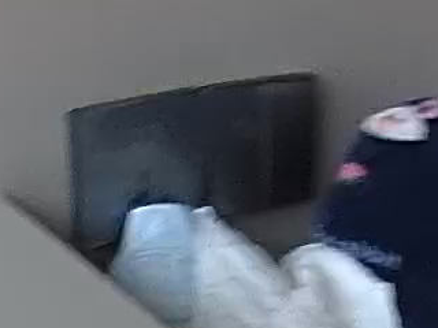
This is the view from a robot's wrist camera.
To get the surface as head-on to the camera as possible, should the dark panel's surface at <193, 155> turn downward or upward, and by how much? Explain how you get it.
Normal (right, down, forward): x=0.58, y=0.28, z=-0.77
Result: Turn it 18° upward.
